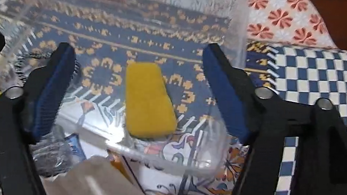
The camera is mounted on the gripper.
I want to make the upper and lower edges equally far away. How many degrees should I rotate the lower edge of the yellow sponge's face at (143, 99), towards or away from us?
Turn it away from us by 20 degrees.

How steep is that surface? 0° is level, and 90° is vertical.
1 degree.

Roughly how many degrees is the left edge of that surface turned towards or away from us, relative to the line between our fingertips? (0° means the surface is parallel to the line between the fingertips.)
Away by 6 degrees.

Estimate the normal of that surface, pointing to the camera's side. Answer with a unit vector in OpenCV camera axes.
[0.03, -0.34, -0.94]

